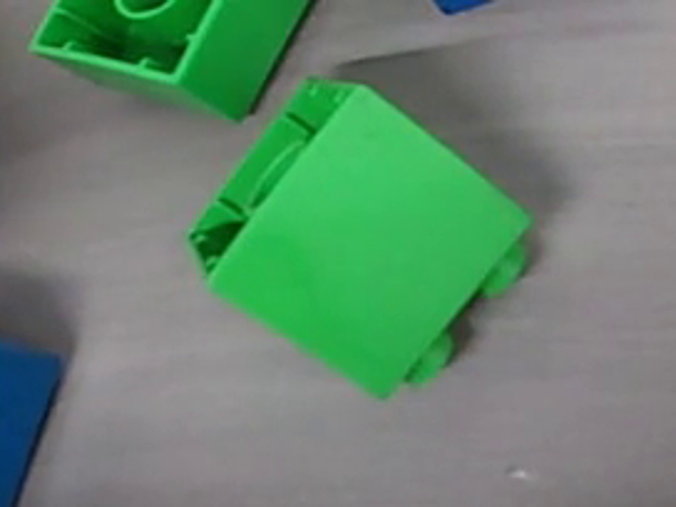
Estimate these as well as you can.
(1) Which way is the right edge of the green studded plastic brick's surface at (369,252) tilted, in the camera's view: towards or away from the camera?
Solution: away
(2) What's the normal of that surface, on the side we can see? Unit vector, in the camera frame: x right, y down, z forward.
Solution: [0.19, 0.19, -0.96]
